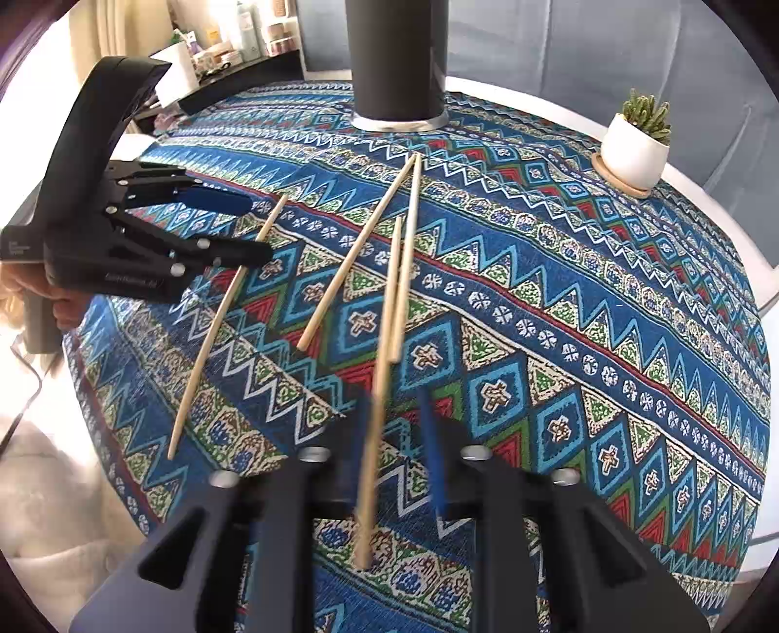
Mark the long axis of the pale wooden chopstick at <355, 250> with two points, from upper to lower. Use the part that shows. <415, 154> and <300, 350>
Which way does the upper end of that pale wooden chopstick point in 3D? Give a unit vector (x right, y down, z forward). x=0.33, y=-0.80, z=0.50
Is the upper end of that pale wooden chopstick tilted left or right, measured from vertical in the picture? Right
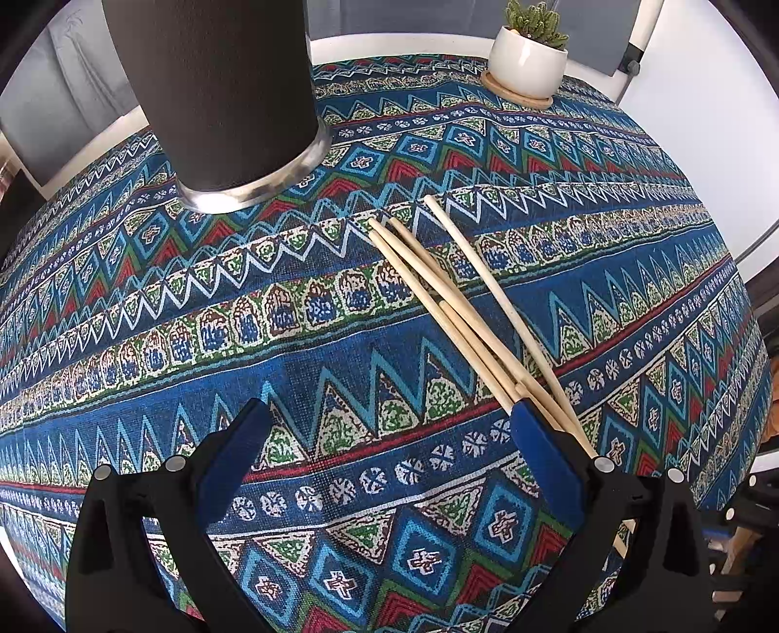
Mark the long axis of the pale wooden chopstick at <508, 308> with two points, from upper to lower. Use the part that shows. <425, 196> and <577, 428>
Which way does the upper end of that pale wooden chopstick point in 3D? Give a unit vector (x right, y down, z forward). x=-0.46, y=-0.83, z=0.31
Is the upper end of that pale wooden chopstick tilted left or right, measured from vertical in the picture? Left
